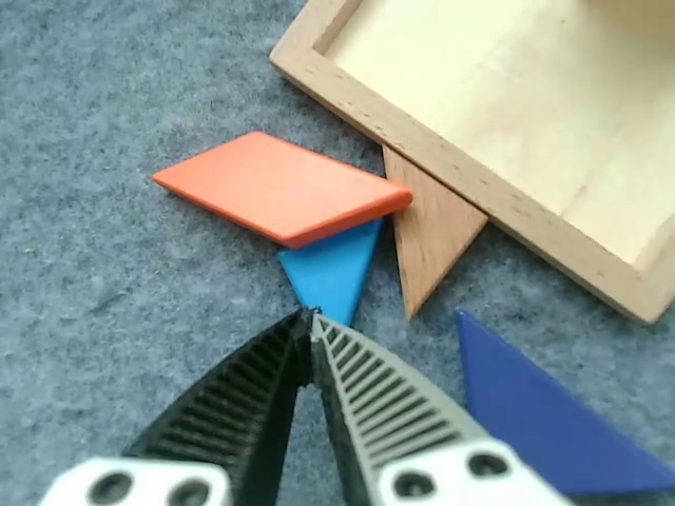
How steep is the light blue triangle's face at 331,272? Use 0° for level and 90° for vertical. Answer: 3°.
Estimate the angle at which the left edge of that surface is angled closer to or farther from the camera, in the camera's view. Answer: 10° farther.
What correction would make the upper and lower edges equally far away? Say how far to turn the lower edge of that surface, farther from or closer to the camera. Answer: Turn it 3° farther from the camera.
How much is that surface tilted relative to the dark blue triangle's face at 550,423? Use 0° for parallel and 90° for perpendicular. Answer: 2°.
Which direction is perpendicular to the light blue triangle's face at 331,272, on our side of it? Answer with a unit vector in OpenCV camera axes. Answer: (-0.17, -0.10, -0.98)
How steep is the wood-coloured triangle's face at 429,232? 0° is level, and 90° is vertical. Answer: 1°.
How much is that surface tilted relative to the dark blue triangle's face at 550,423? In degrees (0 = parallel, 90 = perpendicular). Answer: 3°.
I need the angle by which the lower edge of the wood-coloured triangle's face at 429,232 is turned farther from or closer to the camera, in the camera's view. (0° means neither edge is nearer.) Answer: 7° closer.
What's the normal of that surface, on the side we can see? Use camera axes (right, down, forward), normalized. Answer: (-0.16, -0.08, -0.98)
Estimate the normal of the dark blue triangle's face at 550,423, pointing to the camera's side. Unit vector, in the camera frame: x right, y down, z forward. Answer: (-0.17, -0.13, -0.98)
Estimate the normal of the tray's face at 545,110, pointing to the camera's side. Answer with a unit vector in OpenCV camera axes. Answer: (-0.14, -0.07, -0.99)
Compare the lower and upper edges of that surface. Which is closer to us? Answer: Lower.
